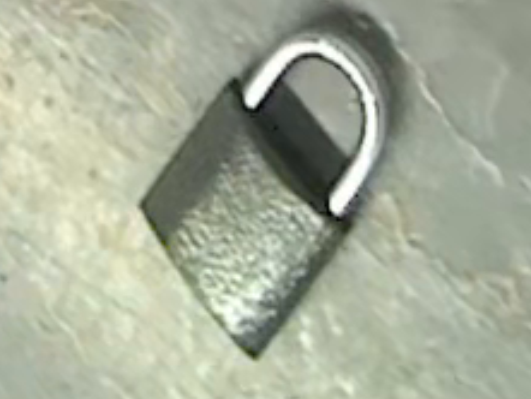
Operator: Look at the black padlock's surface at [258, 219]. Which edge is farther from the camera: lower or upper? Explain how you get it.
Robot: Normal (right, down, forward): (-0.30, 0.34, -0.89)
Result: the lower edge
